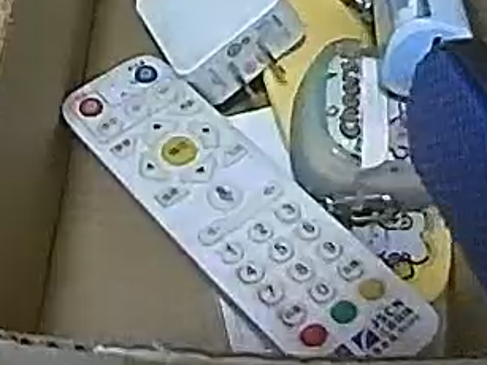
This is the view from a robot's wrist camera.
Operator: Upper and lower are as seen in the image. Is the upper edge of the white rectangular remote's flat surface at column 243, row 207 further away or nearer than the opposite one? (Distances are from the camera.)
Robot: Further away
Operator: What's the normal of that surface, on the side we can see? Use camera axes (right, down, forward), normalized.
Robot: (0.02, -0.52, -0.85)
